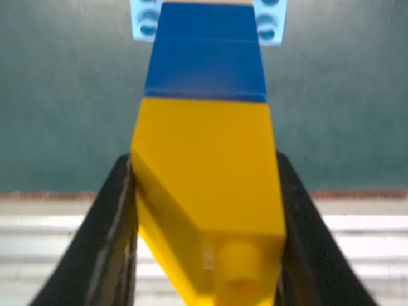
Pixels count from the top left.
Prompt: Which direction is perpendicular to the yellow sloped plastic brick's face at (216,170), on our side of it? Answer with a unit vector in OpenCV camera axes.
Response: x=-0.01, y=-0.57, z=-0.82

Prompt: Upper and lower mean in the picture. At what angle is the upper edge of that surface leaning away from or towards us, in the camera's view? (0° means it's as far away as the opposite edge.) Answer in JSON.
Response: {"direction": "away", "degrees": 32}

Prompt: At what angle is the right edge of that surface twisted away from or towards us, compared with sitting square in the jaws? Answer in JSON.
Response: {"direction": "towards", "degrees": 2}

